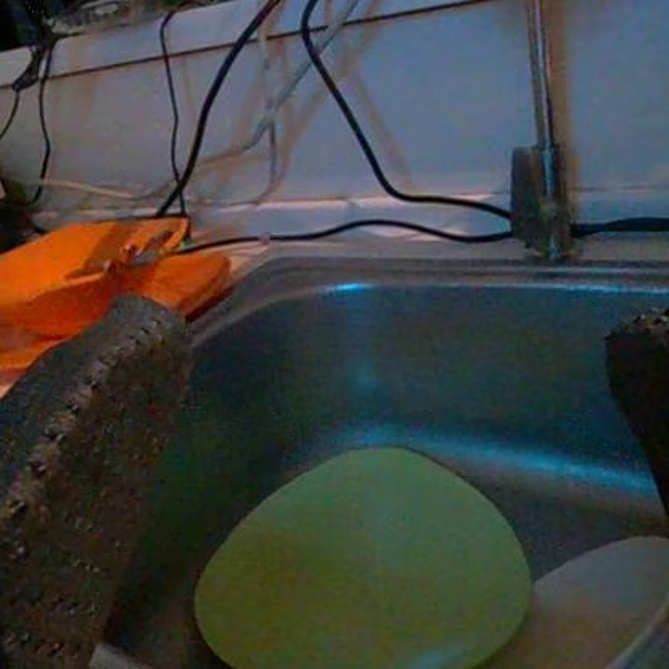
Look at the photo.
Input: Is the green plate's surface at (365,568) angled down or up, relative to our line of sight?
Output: Up
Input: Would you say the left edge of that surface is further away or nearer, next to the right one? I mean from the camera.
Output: Further away
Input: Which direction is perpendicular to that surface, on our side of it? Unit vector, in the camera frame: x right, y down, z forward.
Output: x=-0.18, y=-0.87, z=-0.45
